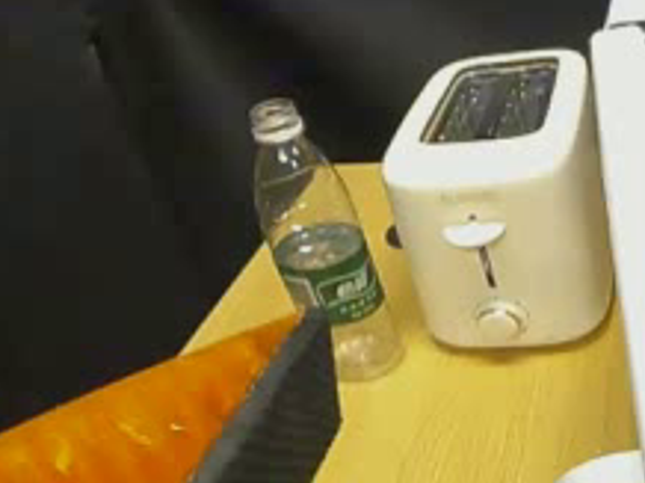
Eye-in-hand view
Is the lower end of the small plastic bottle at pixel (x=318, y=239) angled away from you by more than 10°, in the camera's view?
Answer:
Yes
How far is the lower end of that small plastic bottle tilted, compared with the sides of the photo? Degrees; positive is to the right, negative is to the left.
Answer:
24
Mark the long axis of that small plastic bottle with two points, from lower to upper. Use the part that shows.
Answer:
(x=383, y=373) and (x=261, y=102)
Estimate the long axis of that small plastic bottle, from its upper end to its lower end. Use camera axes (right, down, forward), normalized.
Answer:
x=0.32, y=0.86, z=0.40
